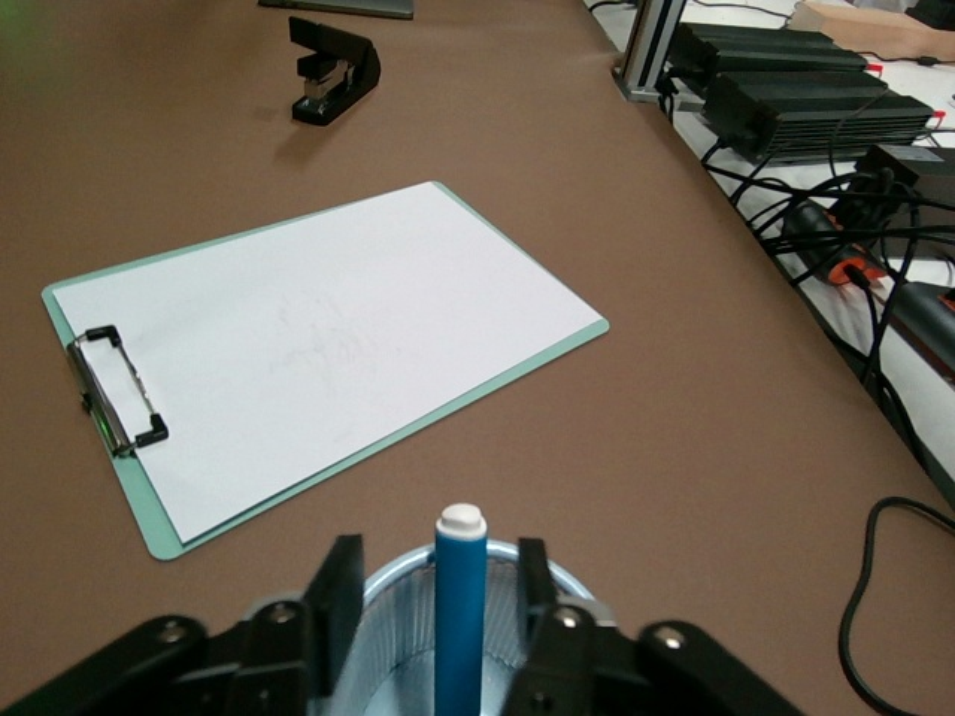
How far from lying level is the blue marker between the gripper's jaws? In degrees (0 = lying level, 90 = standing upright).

47 degrees

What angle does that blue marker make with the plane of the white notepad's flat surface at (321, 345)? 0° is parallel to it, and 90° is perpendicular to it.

47 degrees

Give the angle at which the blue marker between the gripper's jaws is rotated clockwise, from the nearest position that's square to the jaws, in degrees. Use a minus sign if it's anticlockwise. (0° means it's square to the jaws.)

2

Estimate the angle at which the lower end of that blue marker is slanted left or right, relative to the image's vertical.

1 degree left

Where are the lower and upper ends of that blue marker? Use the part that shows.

(458, 715) and (461, 504)

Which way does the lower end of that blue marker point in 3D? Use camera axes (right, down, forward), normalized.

[-0.01, 1.00, 0.06]

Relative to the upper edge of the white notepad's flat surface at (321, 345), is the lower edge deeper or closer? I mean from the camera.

closer

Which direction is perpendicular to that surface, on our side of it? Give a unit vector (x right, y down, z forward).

[0.13, -0.69, -0.71]

